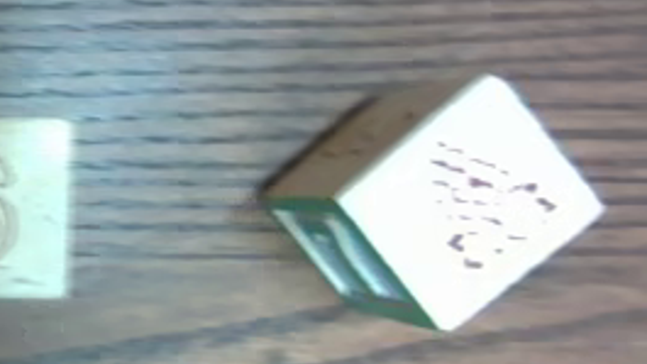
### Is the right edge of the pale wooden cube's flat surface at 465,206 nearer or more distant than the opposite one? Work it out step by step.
Normal (right, down, forward): [0.46, 0.07, -0.89]
Result: More distant.

